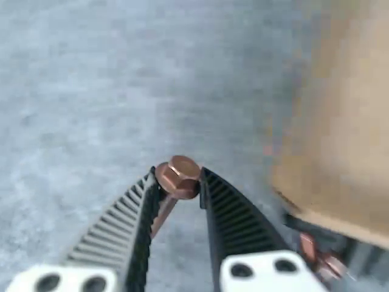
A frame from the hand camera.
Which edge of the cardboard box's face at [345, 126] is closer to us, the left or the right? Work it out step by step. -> Normal (right, down, forward): [0.09, 0.11, -0.99]
Result: Left
